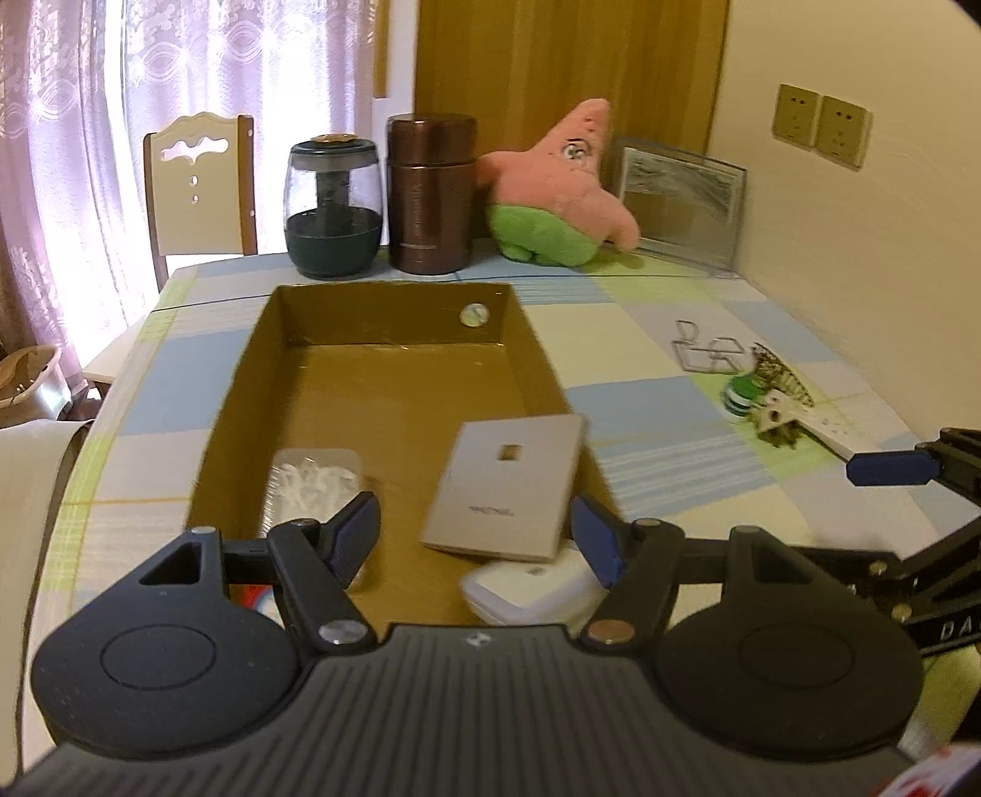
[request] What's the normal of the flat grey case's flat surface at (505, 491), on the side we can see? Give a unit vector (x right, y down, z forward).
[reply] [-0.47, -0.61, -0.64]
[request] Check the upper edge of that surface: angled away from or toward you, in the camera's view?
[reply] Away
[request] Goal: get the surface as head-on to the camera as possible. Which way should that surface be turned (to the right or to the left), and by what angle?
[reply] Turn it 30 degrees right
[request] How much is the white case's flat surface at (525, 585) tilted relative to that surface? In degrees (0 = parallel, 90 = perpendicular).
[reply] 35 degrees
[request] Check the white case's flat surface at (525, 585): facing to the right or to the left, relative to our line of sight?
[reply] Left
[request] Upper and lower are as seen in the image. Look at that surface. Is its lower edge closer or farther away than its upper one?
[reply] Closer
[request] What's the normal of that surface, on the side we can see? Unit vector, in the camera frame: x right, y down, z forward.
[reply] [-0.27, -0.95, -0.17]
